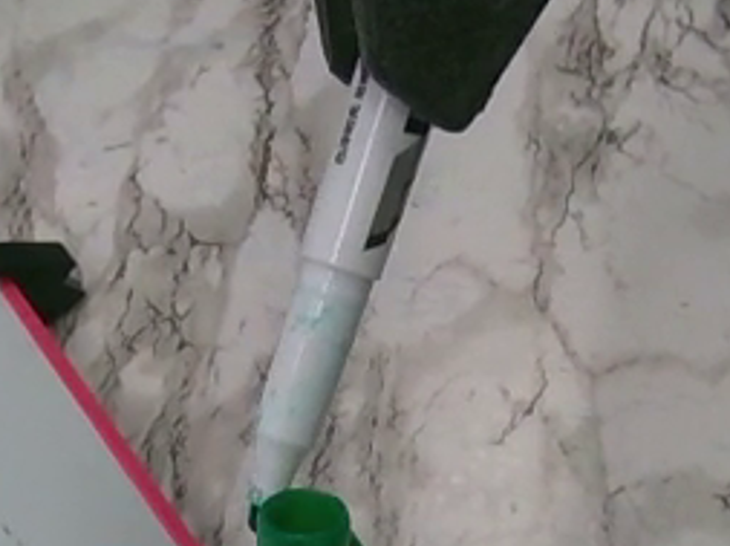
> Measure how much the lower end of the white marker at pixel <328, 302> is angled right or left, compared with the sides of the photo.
Left by 18°.
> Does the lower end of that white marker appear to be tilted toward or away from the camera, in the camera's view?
Away.
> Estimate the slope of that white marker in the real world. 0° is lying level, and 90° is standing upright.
34°.
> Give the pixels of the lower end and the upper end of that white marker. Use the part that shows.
<260, 509> and <401, 81>
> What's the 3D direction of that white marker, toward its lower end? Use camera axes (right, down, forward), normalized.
x=-0.32, y=0.94, z=0.11
